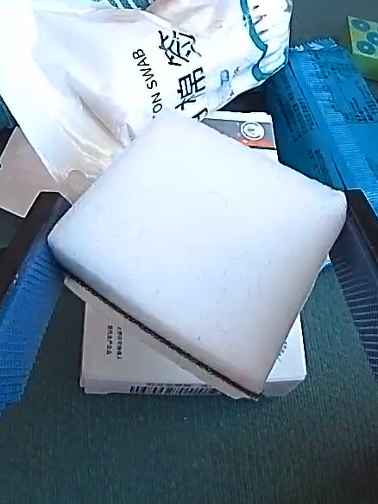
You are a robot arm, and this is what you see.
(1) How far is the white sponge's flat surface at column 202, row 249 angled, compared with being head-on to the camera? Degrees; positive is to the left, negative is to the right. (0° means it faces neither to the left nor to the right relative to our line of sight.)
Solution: -6
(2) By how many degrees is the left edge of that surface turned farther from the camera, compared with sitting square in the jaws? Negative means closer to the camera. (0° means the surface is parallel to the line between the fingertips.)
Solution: -5
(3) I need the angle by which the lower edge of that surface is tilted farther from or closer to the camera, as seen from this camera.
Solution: 21 degrees closer.
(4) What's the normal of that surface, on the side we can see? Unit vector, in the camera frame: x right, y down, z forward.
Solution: x=0.07, y=-0.36, z=-0.93
